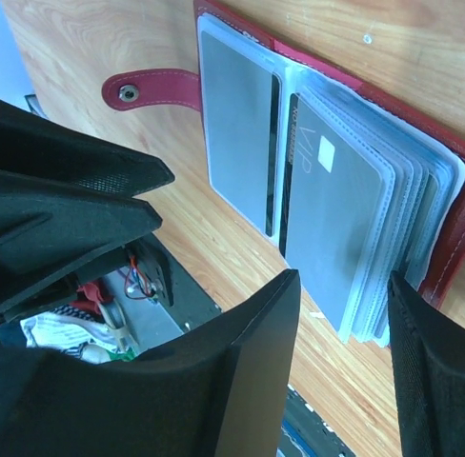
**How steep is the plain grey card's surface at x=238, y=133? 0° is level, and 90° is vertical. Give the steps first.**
Normal (right, down, forward): x=-0.85, y=0.37, z=-0.38
Up: x=-0.84, y=0.39, z=-0.39
Result: 1 degree

